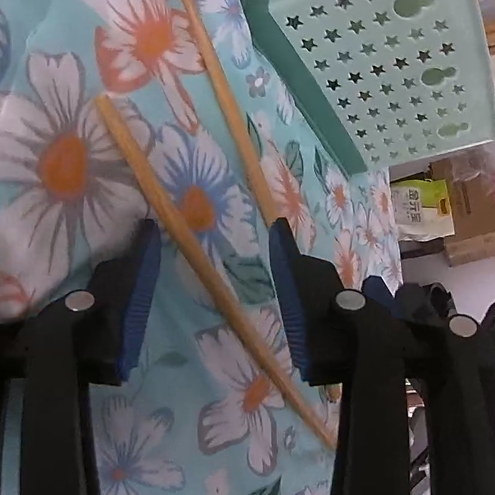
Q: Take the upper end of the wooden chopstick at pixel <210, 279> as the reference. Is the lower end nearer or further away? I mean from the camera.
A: further away
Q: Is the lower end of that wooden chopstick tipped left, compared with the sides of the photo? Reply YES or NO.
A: NO
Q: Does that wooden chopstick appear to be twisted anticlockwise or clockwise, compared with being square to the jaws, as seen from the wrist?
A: anticlockwise
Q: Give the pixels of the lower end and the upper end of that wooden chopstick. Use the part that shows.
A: <334, 449> and <100, 95>
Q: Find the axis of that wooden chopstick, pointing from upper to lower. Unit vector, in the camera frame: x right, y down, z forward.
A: [0.42, 0.75, 0.51]
